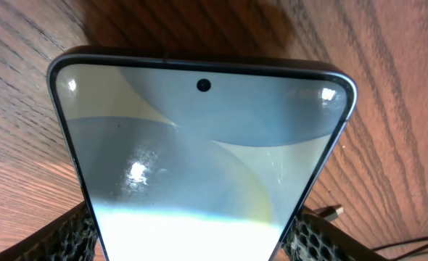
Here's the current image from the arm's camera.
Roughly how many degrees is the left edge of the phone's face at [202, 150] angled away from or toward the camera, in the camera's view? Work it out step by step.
Normal (right, down, forward): (0.05, 0.55, -0.83)
Result: 1 degree toward the camera.
